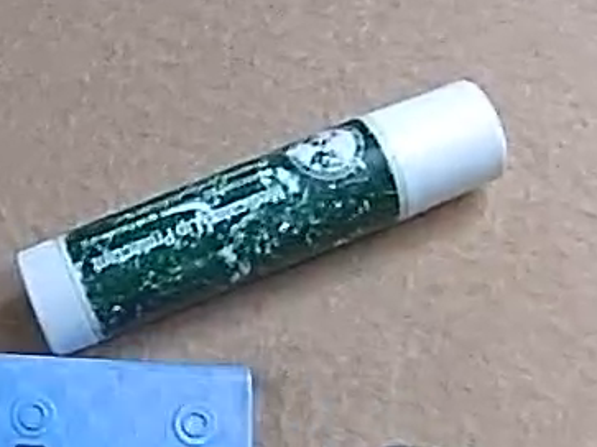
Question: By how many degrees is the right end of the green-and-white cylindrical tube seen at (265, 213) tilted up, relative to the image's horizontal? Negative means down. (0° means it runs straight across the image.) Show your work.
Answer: Ends: right (499, 116); left (30, 312)
Result: 23

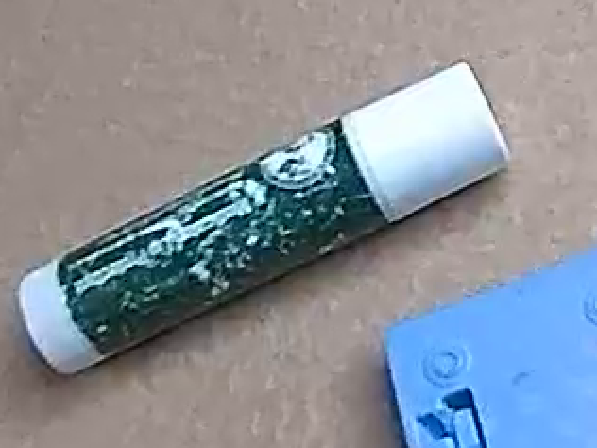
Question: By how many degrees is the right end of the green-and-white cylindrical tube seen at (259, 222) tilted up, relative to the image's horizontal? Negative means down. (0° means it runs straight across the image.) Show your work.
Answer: Ends: right (490, 109); left (30, 339)
Result: 27

